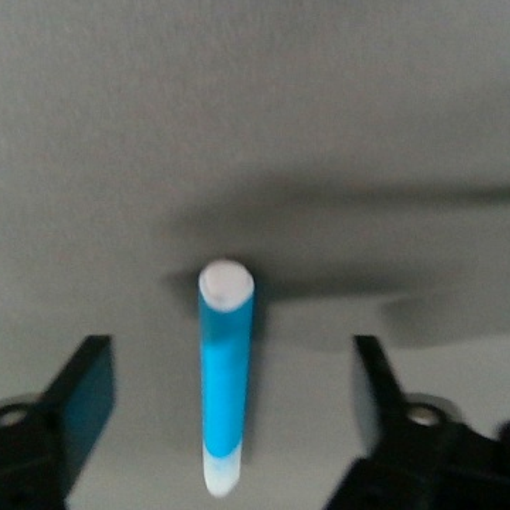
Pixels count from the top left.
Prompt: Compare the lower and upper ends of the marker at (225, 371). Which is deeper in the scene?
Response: The lower end

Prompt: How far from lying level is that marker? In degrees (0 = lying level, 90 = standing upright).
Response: 0°

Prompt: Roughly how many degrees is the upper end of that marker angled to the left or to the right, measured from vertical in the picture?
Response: To the right by 1°

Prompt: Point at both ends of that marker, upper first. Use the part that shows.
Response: (227, 259) and (222, 497)

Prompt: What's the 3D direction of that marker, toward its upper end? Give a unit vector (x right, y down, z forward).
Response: [0.05, -0.68, -0.73]

